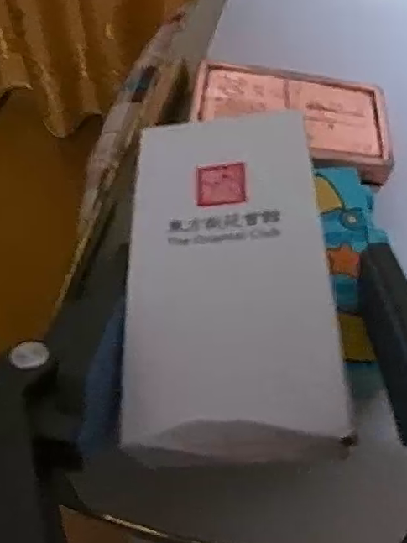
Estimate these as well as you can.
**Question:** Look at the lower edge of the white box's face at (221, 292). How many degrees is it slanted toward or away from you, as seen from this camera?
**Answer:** Toward me by 20°

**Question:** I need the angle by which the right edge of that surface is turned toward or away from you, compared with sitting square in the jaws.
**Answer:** Toward me by 4°

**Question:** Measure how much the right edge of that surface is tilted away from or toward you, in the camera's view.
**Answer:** Toward me by 7°

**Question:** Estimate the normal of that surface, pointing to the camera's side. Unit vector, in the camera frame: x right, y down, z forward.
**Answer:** x=-0.14, y=-0.38, z=-0.91

